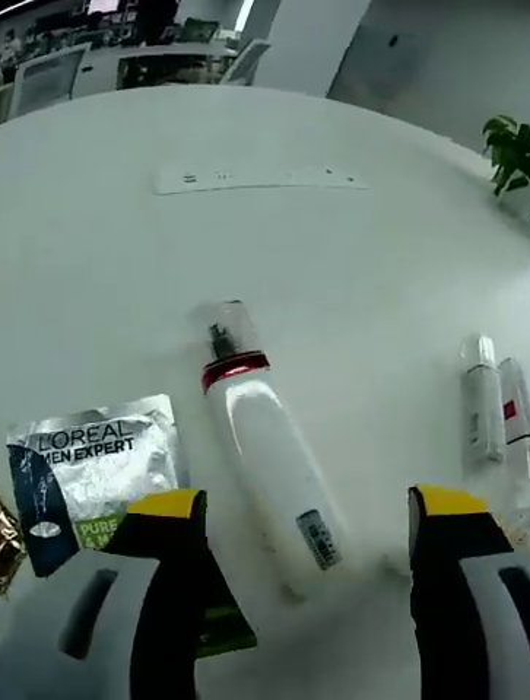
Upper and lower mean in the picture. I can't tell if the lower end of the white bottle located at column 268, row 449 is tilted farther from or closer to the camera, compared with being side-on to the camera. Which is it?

closer

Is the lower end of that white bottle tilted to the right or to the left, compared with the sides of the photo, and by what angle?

22 degrees right

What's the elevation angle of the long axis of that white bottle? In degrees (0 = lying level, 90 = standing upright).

1 degree

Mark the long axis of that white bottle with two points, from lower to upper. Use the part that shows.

column 329, row 587 and column 217, row 305

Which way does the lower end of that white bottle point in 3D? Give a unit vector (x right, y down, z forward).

[0.33, 0.83, -0.44]

